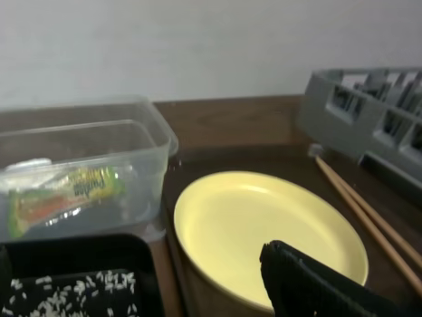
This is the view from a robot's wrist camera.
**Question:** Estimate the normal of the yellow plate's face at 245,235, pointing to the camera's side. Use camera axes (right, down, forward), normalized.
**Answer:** [0.16, -0.83, -0.54]

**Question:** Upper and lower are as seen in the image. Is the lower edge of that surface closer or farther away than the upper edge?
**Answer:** Closer

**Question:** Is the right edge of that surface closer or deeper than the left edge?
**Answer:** Deeper

